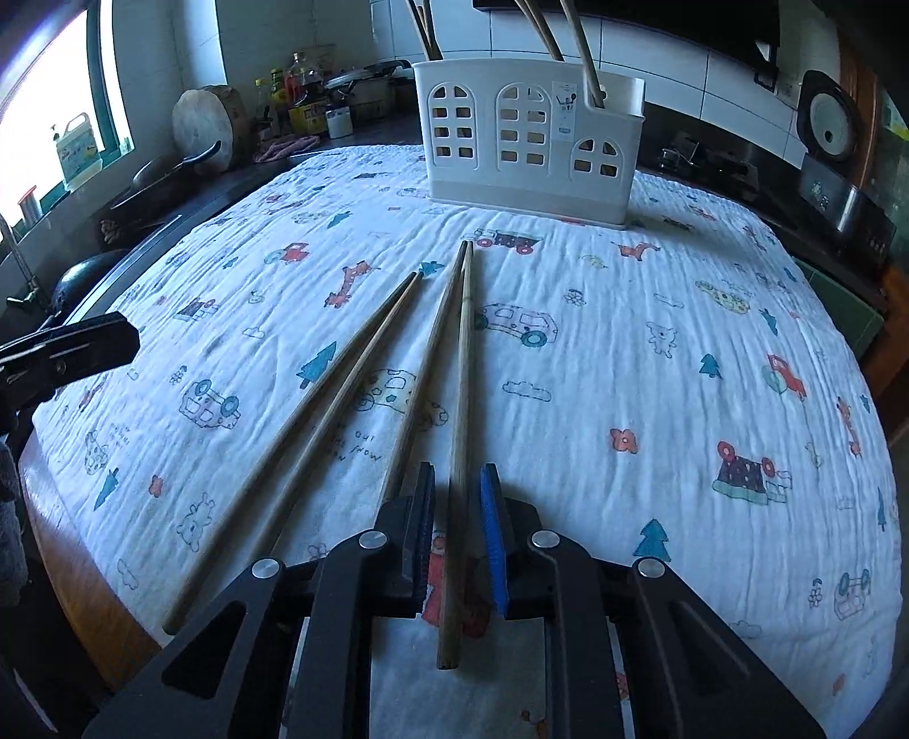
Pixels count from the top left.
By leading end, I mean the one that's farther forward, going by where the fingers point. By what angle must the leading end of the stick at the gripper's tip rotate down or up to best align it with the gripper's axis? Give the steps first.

Ends: upper 469,248; lower 448,669
Axis, lower to upper (right, down, forward): [0.05, -0.76, 0.65]
Fingers: [-0.01, -0.21, 0.98]
Result: turn it down by 37 degrees

